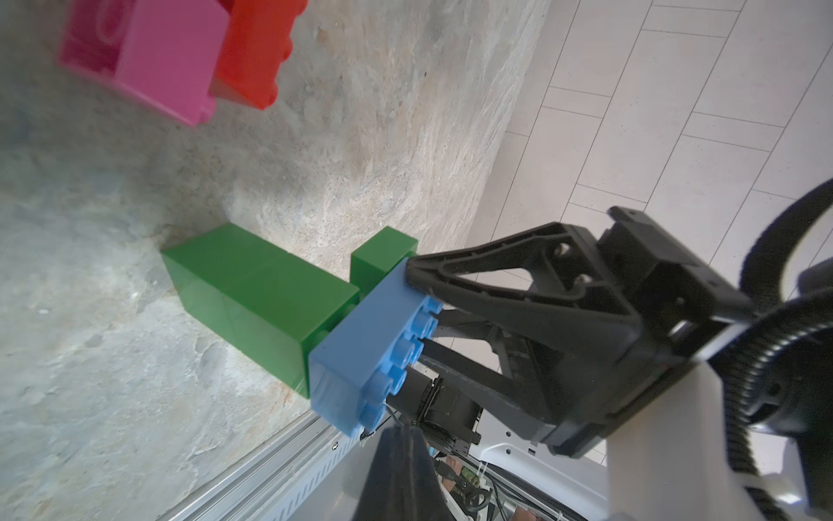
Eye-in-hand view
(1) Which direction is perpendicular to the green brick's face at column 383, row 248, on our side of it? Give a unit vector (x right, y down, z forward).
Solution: (0.13, -0.77, -0.62)
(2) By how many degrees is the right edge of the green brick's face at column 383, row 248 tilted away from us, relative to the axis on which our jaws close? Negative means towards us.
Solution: 6
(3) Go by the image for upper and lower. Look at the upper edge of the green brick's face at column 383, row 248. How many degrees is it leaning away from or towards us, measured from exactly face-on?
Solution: Away by 53°.
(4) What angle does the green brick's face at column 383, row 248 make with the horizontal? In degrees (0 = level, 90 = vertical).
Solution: 88°.
